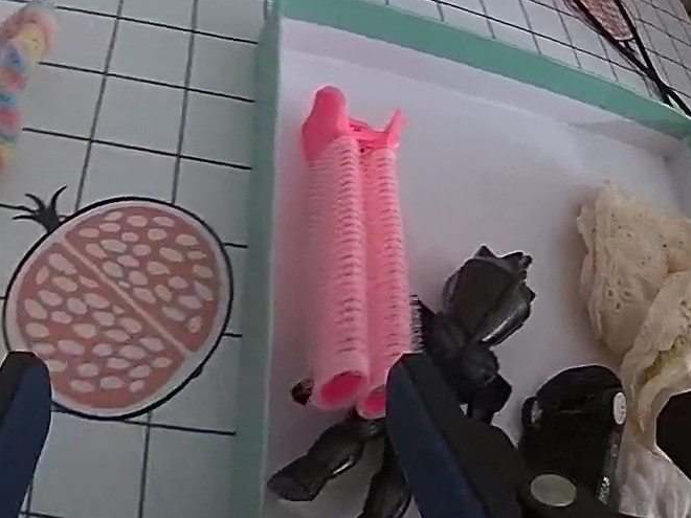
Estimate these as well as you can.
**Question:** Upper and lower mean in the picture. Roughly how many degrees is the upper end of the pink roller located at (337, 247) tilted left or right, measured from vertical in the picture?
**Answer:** left by 3°

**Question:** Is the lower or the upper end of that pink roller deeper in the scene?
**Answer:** the upper end

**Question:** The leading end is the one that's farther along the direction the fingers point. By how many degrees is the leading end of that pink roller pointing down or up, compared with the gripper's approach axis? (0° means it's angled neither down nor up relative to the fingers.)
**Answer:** up by 28°

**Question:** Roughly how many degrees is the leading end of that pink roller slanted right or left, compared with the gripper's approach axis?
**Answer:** right by 6°

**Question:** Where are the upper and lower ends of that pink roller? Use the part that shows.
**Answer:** (325, 86) and (344, 408)

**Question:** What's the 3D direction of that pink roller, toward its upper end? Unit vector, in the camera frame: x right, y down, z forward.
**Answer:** x=-0.05, y=-0.75, z=0.66

